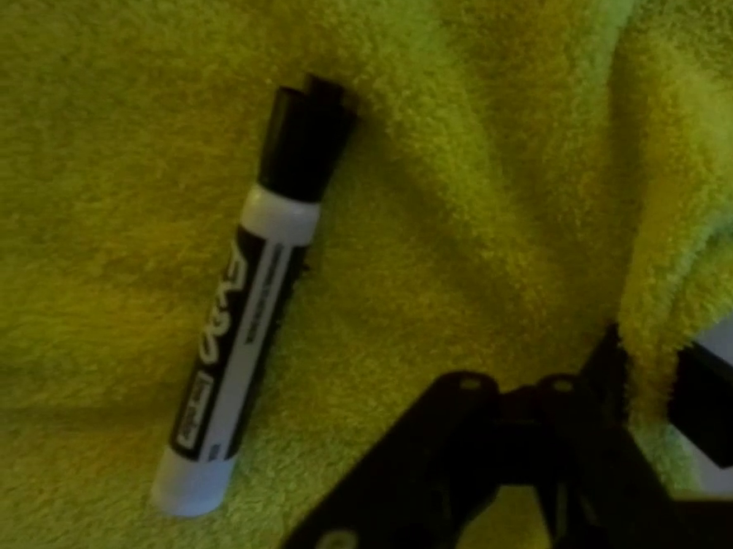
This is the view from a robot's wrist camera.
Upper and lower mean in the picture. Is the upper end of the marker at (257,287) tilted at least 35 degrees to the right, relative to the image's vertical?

no

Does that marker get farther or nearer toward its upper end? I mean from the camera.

nearer

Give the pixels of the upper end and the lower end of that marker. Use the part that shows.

(327,81) and (178,516)

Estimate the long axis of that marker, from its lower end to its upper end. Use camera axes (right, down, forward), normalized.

x=0.33, y=-0.88, z=-0.35

